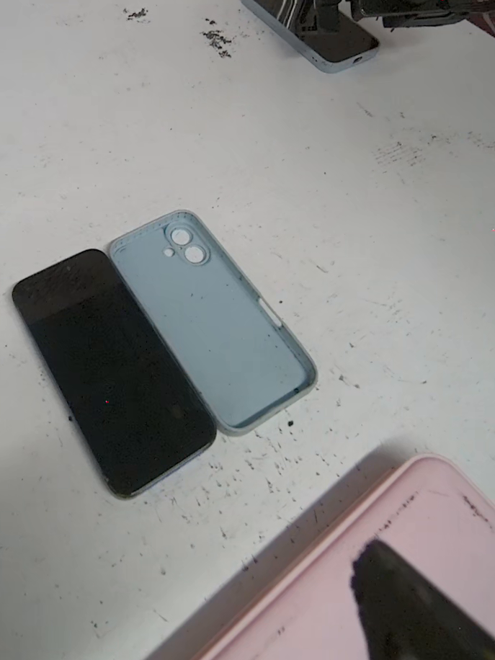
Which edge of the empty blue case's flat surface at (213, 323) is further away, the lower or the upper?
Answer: upper
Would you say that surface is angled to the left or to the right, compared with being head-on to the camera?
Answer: right
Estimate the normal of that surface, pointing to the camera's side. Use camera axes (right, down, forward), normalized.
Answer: x=0.26, y=-0.49, z=-0.83
